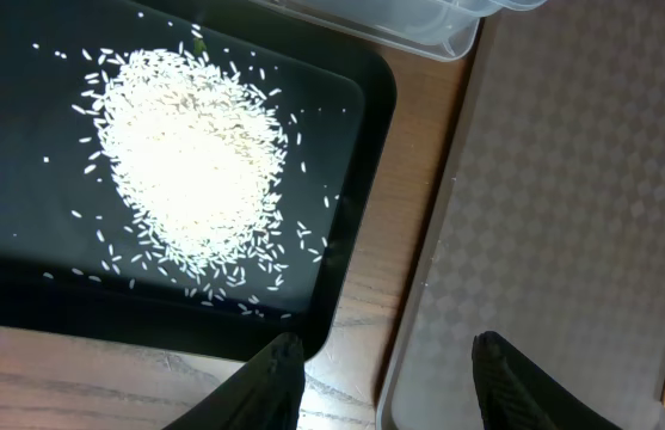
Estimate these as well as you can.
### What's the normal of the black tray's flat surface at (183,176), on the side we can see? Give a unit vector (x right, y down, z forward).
(0.10, 0.14, -0.98)

